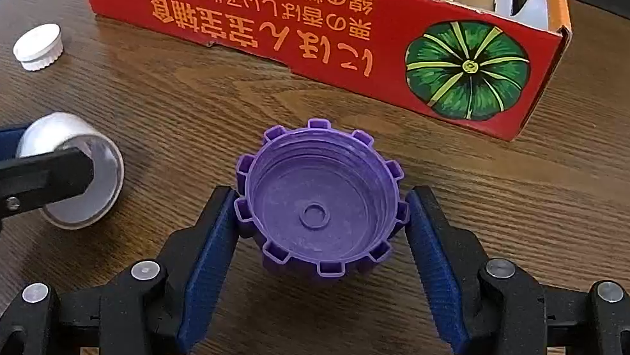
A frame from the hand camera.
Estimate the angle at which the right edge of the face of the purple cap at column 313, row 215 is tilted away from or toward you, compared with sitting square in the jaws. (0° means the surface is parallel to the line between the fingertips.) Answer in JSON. {"direction": "away", "degrees": 6}
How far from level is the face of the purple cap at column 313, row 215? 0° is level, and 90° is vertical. 5 degrees
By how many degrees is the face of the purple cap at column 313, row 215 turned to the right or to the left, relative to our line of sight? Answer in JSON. {"direction": "right", "degrees": 6}
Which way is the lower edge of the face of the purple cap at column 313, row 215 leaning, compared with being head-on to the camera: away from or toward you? toward
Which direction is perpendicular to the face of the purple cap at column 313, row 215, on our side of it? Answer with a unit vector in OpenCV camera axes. (0.09, -0.56, -0.82)
